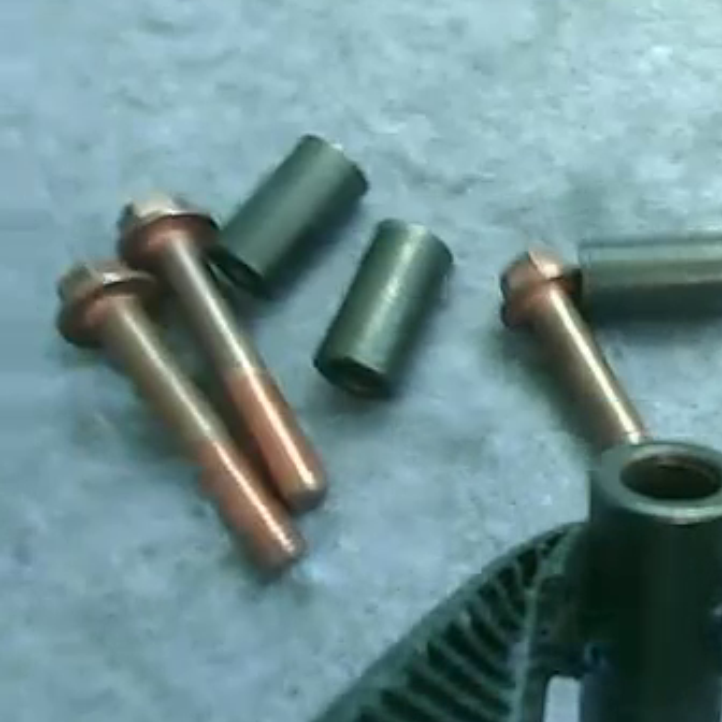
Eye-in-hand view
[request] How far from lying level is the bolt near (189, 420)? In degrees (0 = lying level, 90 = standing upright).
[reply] 6°
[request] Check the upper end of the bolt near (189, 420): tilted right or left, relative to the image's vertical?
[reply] left
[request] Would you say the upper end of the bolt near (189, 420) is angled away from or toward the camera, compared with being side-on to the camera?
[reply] away
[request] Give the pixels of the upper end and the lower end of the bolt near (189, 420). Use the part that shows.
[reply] (77, 265) and (292, 563)
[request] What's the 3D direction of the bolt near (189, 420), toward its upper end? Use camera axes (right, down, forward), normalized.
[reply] x=-0.54, y=-0.73, z=0.43
